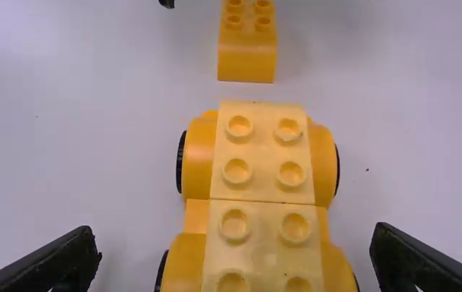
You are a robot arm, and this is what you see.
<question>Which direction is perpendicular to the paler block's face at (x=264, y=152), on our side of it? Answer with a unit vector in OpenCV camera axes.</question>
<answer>x=0.02, y=-0.52, z=-0.86</answer>
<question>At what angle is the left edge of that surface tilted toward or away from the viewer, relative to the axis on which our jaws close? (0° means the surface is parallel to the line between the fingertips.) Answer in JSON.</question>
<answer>{"direction": "toward", "degrees": 2}</answer>
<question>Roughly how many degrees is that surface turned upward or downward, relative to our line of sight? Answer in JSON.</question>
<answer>{"direction": "up", "degrees": 30}</answer>
